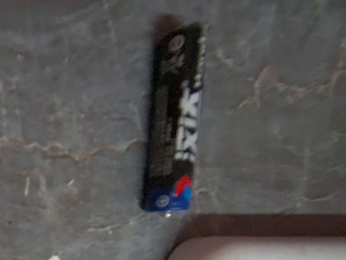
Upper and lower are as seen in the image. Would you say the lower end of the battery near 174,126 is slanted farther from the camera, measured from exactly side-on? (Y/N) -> N
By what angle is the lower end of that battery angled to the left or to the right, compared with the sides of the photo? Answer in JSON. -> {"direction": "left", "degrees": 4}
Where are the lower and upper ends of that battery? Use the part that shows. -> 168,212 and 182,27
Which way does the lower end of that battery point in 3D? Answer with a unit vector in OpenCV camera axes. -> (0.06, 0.98, -0.16)
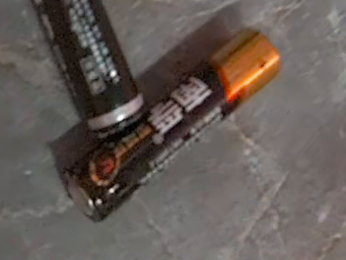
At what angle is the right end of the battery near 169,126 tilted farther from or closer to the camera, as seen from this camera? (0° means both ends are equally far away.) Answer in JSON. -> {"direction": "farther", "degrees": 25}
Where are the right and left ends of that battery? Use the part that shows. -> 270,41 and 77,203
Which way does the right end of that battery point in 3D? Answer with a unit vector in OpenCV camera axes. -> (0.71, -0.57, 0.41)
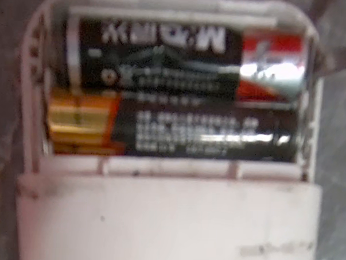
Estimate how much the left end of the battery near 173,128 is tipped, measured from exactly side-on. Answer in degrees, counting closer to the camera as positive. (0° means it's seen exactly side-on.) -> 4
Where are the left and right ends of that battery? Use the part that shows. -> 46,116 and 299,140
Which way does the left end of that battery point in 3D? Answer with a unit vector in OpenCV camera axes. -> (-0.99, -0.09, -0.06)
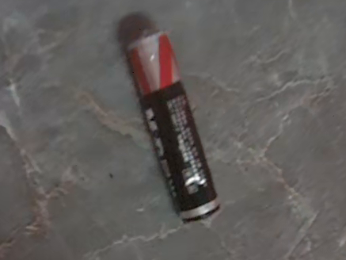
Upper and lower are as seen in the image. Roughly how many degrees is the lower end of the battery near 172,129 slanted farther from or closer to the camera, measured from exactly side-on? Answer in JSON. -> {"direction": "farther", "degrees": 4}
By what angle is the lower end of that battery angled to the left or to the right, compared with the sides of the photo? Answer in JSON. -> {"direction": "right", "degrees": 17}
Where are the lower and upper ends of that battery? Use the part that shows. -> 200,218 and 143,34
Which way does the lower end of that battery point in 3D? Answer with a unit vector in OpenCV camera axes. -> (0.34, 0.94, 0.06)
